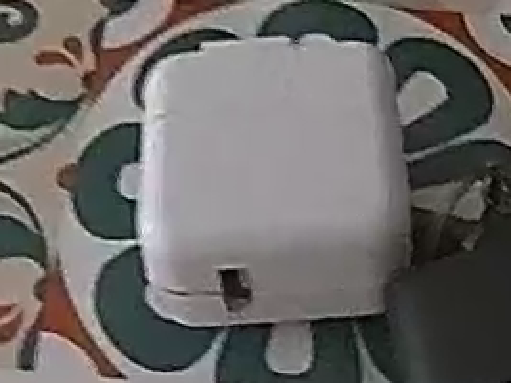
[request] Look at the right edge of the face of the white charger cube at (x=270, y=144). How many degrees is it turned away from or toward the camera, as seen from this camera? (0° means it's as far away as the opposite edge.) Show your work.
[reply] Normal (right, down, forward): (-0.10, -0.57, -0.82)
Result: Toward the camera by 6 degrees
